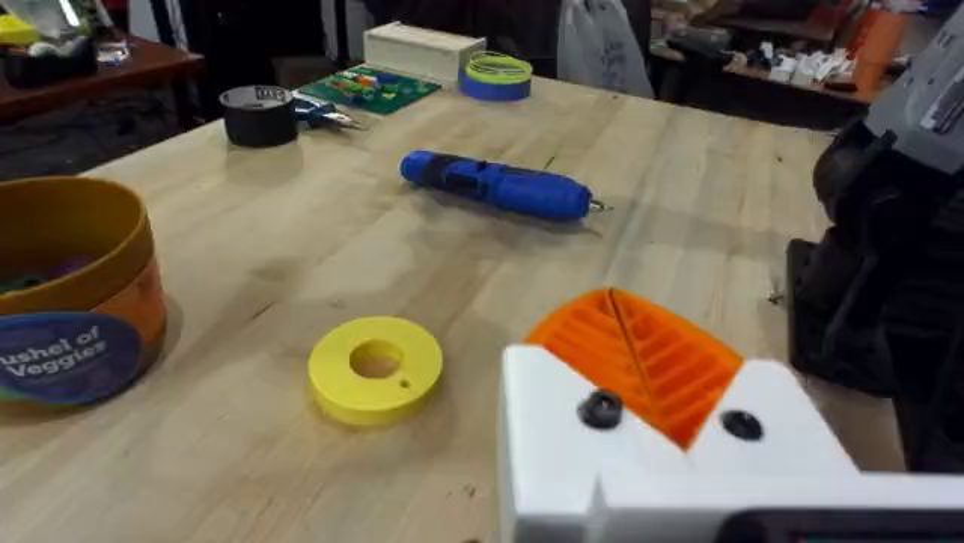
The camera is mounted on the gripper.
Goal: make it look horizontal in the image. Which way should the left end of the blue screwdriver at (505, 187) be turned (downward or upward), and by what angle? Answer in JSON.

{"turn": "down", "degrees": 13}

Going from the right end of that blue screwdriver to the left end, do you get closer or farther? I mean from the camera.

Farther

